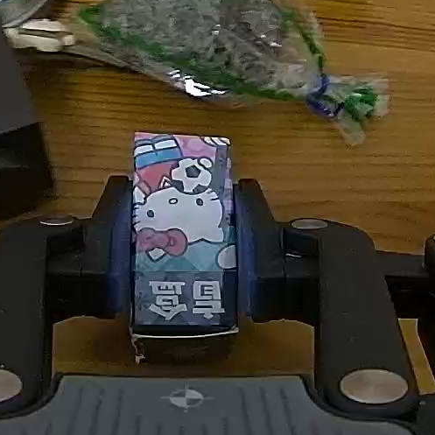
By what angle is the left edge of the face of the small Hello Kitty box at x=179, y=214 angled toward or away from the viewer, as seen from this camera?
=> 1 degree toward
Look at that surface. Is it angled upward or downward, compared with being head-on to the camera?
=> up
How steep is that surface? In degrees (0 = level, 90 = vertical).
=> 4 degrees
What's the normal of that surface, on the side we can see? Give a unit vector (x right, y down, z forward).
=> [0.07, -0.38, -0.92]
